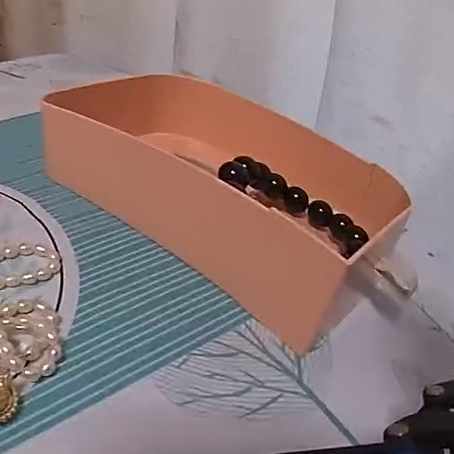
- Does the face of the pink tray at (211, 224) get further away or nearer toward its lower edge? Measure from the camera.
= further away
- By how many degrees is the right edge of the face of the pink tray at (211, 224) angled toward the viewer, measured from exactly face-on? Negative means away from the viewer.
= 39
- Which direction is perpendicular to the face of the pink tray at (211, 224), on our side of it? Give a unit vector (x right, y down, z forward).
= (-0.58, 0.31, -0.75)
